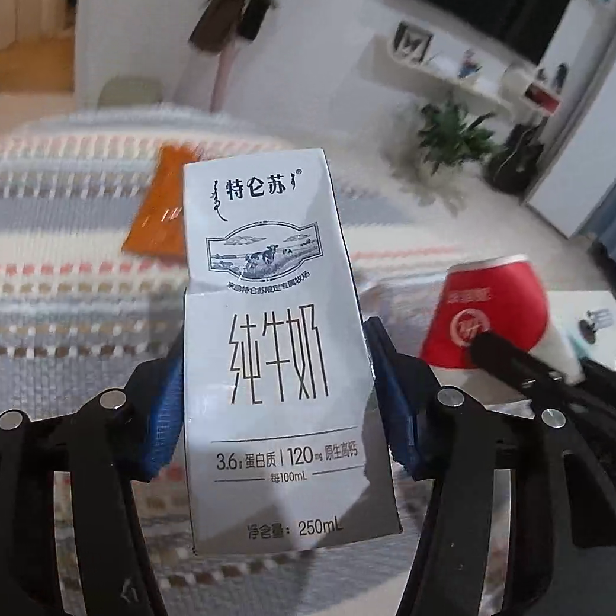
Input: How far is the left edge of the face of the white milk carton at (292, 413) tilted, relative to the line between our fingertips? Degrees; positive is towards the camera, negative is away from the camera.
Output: -3
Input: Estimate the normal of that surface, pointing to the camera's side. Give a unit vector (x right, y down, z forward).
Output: x=0.02, y=-0.37, z=-0.93
